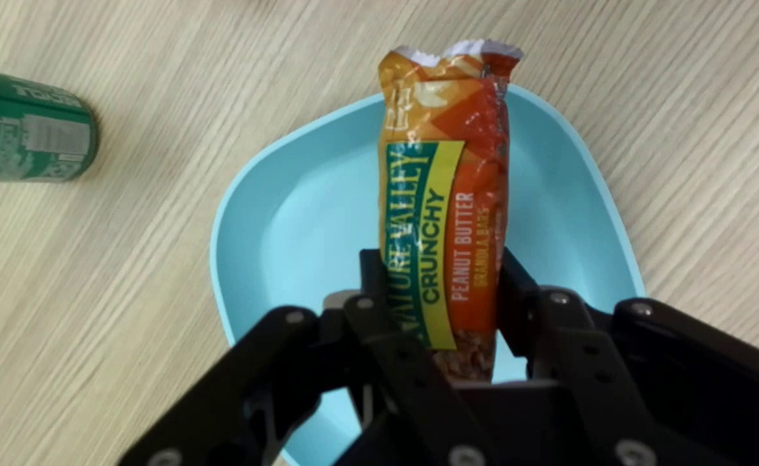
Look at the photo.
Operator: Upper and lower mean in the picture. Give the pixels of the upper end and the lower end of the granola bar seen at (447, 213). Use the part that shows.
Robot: (448, 42) and (446, 381)
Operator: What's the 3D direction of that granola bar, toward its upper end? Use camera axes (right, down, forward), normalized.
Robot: (-0.01, -0.99, -0.14)
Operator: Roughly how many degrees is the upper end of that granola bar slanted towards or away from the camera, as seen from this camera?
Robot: towards by 6°
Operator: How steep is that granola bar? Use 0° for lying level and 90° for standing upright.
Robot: 4°
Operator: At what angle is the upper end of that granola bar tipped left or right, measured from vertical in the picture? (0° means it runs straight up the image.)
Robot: 0°
